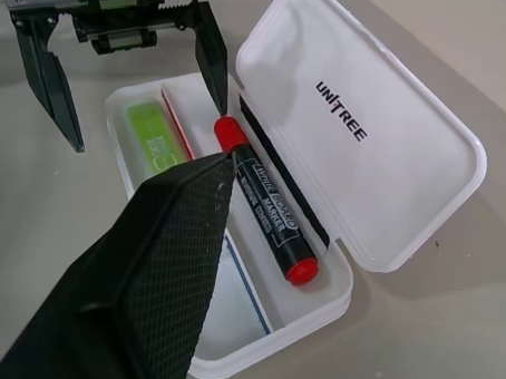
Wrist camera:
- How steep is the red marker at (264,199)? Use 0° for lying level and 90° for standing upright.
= 1 deg
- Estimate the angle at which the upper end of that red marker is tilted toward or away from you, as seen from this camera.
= away by 36 deg
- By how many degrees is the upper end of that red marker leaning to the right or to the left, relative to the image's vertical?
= left by 27 deg
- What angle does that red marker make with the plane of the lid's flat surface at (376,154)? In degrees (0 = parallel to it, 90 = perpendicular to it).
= 1 deg
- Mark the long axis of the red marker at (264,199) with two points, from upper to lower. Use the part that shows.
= (222,117) and (308,282)
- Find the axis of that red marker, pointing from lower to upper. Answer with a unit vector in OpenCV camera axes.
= x=-0.37, y=-0.72, z=0.59
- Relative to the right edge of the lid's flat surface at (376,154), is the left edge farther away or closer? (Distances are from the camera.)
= farther away
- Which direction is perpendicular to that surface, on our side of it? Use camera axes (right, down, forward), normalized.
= x=-0.76, y=-0.12, z=-0.64
